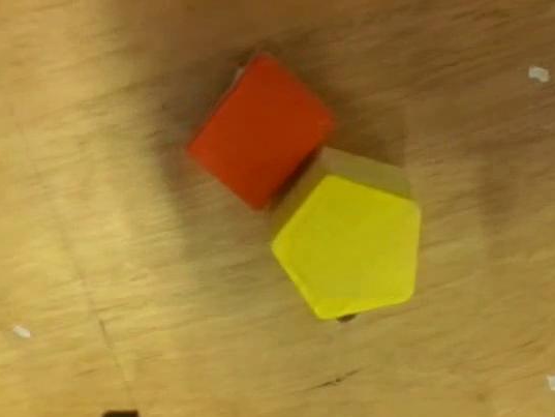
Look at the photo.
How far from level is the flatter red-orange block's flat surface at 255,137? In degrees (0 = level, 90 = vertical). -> 2°
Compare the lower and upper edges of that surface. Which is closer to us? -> The upper edge
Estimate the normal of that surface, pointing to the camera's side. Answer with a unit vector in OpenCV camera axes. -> x=0.00, y=0.24, z=-0.97
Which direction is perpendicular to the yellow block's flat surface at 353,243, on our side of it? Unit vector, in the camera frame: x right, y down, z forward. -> x=0.00, y=0.24, z=-0.97
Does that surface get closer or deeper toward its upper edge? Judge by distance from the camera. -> Closer
